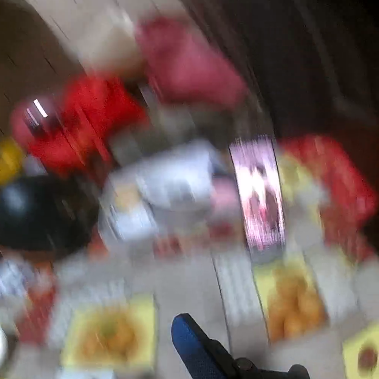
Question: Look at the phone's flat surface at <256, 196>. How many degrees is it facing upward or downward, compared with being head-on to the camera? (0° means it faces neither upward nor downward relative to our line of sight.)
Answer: Down by 7°

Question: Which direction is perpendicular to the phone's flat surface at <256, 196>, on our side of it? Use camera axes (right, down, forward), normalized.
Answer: x=-0.19, y=0.10, z=-0.98

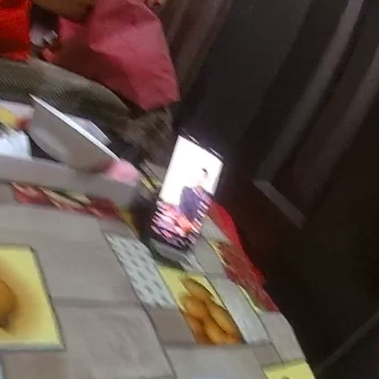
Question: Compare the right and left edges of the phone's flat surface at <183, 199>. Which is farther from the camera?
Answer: Right

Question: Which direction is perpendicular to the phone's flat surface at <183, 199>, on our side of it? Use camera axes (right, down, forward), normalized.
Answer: x=0.52, y=0.03, z=-0.85

